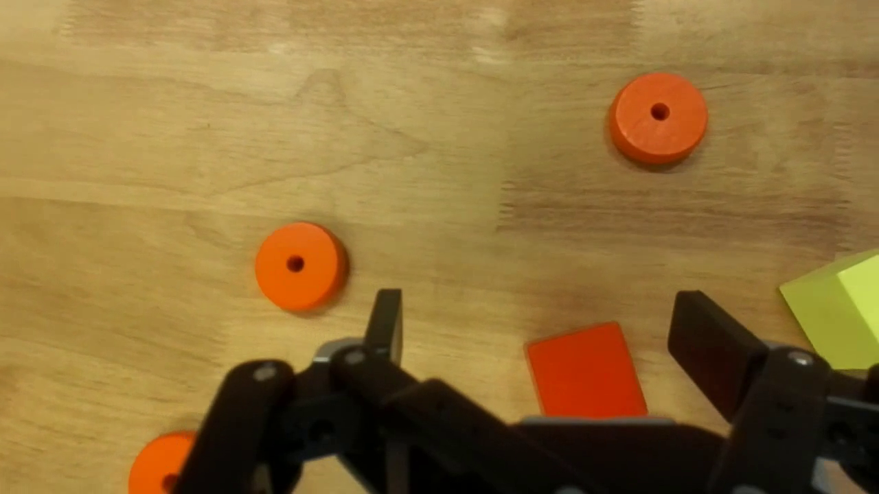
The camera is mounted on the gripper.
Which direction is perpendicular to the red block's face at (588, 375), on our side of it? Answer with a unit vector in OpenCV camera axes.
[-0.15, -0.15, -0.98]
